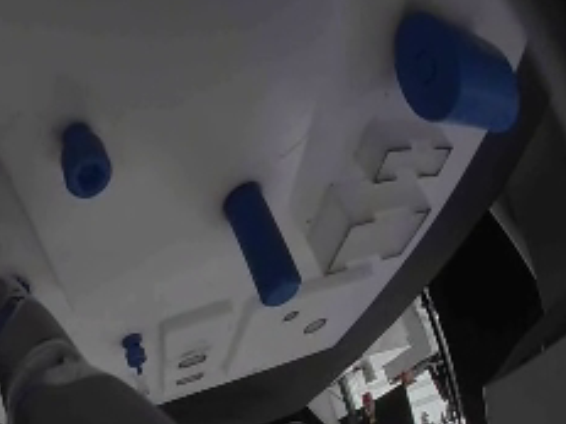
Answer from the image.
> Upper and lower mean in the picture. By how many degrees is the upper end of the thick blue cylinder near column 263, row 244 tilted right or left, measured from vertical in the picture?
23 degrees left.
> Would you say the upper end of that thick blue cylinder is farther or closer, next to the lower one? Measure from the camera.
Farther.
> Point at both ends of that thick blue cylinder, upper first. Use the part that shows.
column 237, row 187 and column 286, row 301
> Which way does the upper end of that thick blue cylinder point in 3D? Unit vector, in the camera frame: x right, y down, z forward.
[-0.46, -0.77, 0.45]
